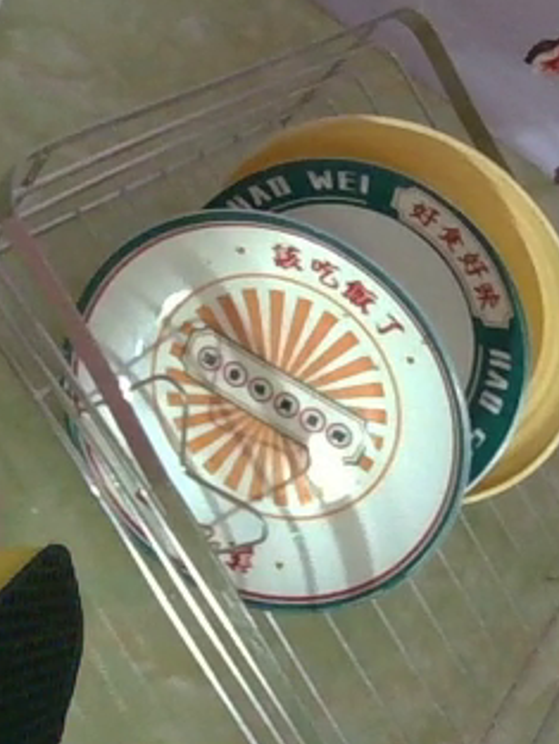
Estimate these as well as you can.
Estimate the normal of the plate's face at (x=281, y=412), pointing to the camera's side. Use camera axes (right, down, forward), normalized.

[-0.37, 0.37, -0.85]

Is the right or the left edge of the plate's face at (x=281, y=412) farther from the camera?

the left edge

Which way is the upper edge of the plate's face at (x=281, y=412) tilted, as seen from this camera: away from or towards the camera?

towards the camera

